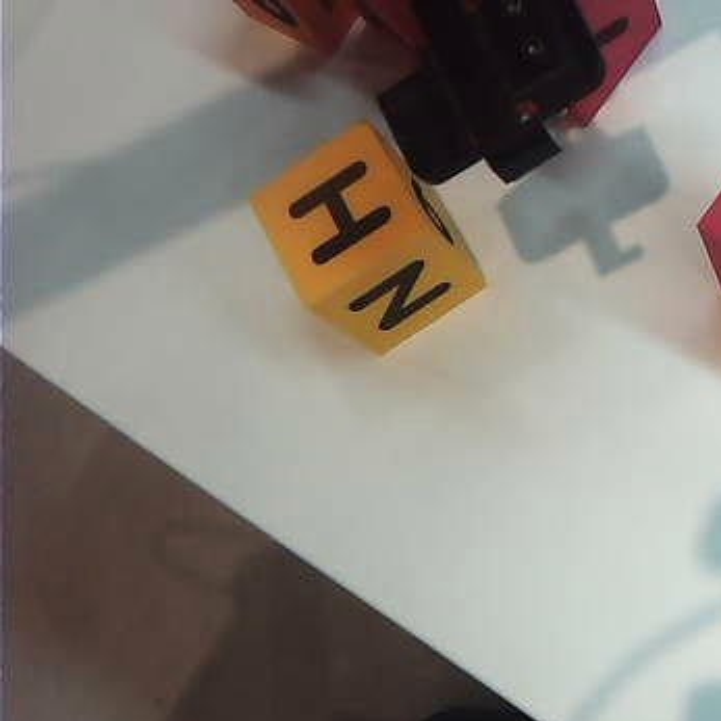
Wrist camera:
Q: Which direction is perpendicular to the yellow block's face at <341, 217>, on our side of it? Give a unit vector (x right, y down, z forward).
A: (-0.49, -0.29, -0.82)
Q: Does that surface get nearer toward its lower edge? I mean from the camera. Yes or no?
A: yes
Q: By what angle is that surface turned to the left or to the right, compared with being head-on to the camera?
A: left by 33 degrees
